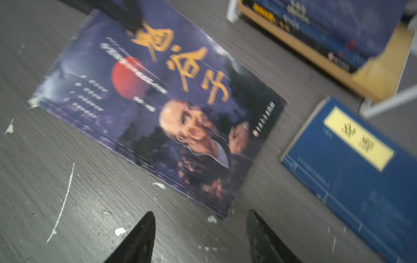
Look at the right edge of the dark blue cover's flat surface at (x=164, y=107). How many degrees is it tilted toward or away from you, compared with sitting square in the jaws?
12° away from me.
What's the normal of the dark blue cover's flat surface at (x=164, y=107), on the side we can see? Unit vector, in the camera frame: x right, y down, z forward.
[0.26, -0.02, -0.96]
